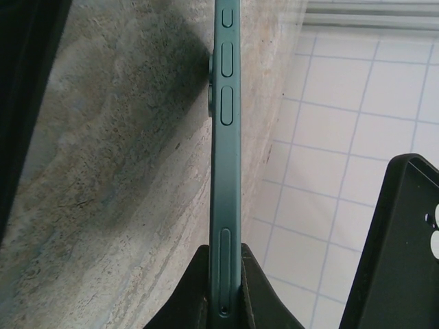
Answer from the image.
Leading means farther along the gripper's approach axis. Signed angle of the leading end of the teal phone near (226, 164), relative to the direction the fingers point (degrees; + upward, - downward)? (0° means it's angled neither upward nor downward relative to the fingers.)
49
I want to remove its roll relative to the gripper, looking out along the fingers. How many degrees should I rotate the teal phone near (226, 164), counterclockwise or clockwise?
turn it 2° CCW
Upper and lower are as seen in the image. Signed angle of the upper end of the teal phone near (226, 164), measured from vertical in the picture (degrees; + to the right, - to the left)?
0
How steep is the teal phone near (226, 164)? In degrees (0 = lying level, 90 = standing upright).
16°
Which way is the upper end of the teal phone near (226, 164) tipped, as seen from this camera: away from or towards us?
away
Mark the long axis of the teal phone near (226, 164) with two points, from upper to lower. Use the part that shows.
(227, 0) and (224, 328)
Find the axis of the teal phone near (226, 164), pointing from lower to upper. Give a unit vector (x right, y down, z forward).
(0.01, -0.97, 0.23)
